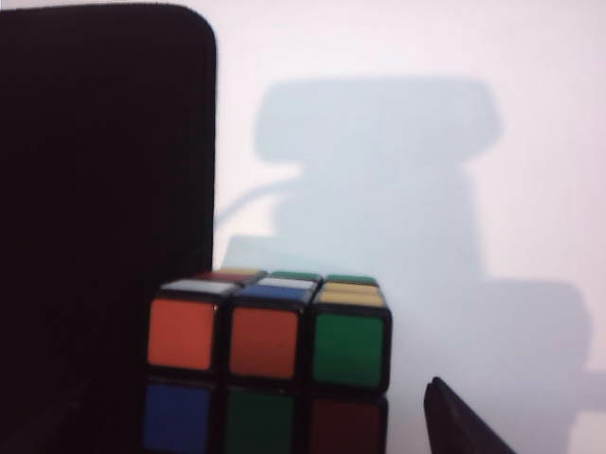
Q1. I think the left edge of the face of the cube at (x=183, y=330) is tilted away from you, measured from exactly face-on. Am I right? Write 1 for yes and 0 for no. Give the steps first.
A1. Normal (right, down, forward): [-0.12, 0.01, -0.99]
Result: 1

